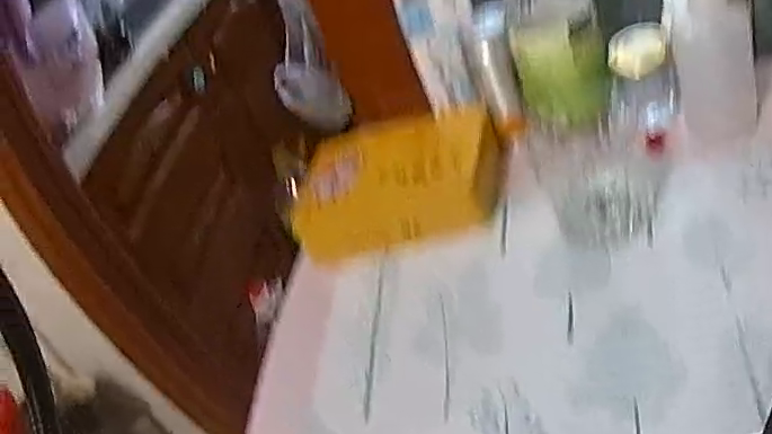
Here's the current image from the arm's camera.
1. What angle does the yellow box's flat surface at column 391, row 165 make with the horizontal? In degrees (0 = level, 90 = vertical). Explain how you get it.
Normal (right, down, forward): (-0.45, -0.66, -0.60)
Up: (-0.45, -0.68, -0.58)
Result: 1 degree
